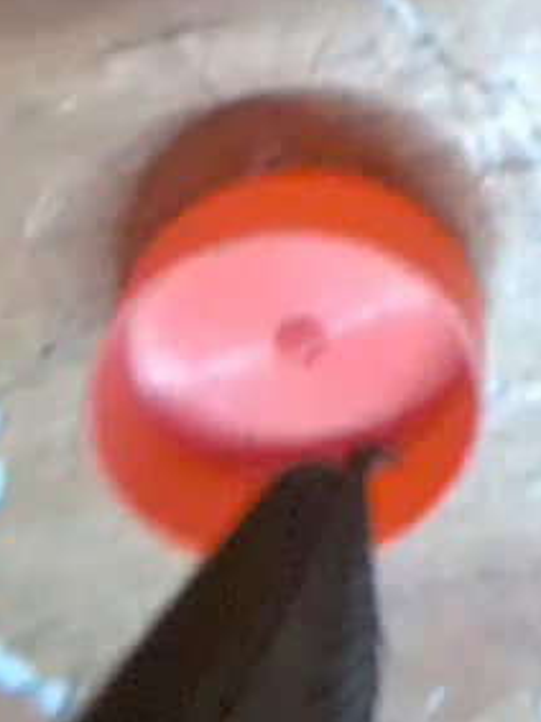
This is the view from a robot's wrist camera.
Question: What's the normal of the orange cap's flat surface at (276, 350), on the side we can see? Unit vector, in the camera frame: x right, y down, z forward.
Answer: (-0.10, 0.71, -0.70)

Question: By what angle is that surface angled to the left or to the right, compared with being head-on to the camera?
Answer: 8° to the left

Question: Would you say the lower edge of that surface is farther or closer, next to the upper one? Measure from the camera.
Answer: farther

